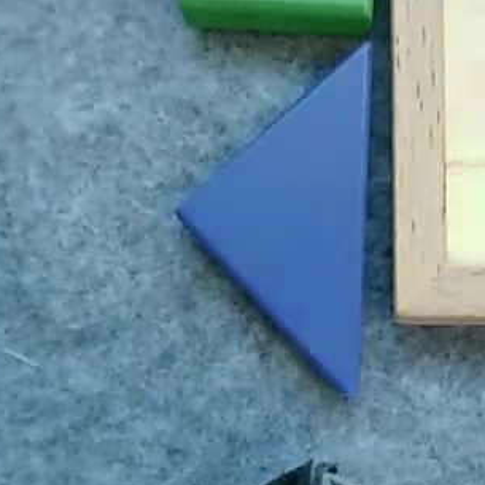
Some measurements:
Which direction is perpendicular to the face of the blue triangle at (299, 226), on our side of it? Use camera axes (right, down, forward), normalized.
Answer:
x=-0.13, y=-0.26, z=-0.96
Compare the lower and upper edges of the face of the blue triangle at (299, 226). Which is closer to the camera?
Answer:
the lower edge
